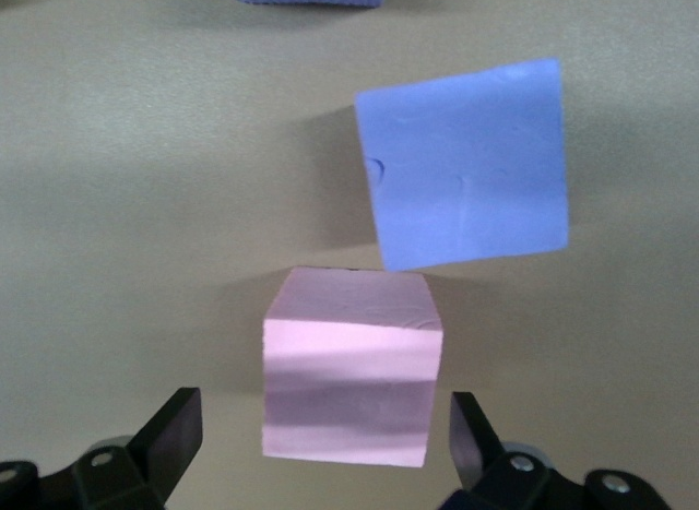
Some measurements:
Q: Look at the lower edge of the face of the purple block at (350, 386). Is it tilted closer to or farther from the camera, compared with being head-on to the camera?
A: Farther from the camera.
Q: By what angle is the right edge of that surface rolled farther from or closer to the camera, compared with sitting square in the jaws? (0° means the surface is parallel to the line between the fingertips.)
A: Closer to the camera by 3 deg.
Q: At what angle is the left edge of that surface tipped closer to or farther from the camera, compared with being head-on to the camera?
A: Farther from the camera by 3 deg.
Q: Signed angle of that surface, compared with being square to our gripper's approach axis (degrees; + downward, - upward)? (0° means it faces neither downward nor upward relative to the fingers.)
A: 10
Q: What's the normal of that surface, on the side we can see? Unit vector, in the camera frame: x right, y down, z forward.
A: [-0.05, 0.26, -0.96]
